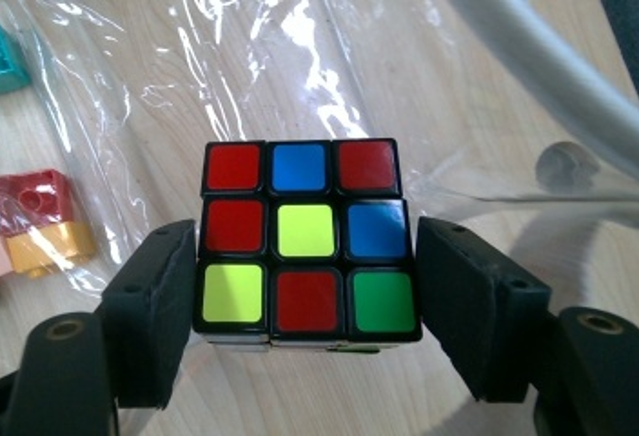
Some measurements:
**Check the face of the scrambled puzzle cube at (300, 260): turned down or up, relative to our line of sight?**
Up.

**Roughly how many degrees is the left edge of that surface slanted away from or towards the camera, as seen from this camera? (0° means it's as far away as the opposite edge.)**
Towards the camera by 1 degree.

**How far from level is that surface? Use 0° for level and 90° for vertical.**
26 degrees.

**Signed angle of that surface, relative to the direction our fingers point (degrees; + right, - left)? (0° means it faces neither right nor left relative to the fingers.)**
-5

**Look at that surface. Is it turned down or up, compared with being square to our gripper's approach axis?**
Up.

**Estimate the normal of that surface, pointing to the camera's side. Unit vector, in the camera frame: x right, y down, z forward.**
[0.05, -0.43, -0.90]

